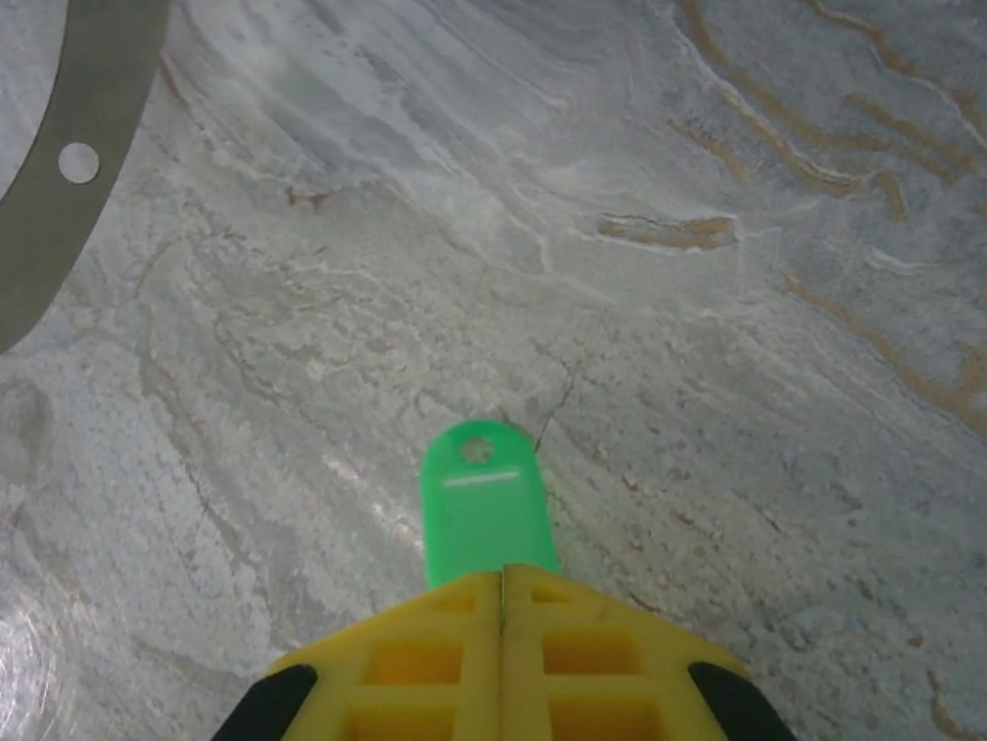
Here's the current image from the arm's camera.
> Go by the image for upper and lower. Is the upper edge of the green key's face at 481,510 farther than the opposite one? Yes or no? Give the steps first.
Normal (right, down, forward): [-0.17, -0.37, -0.91]
Result: yes
